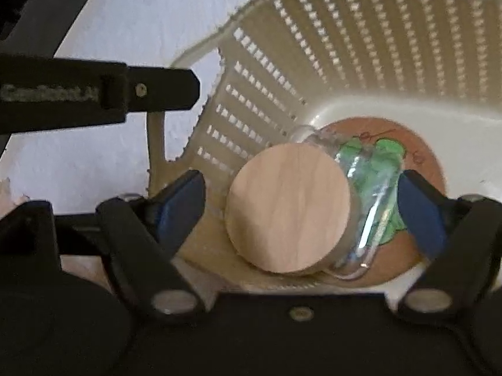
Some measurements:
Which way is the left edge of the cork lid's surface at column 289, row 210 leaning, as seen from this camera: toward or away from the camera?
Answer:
Away
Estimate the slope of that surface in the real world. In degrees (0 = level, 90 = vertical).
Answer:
1 degree
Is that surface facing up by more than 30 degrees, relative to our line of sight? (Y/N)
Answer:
N
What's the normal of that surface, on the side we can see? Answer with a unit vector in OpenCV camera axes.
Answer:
[-0.46, -0.28, -0.84]
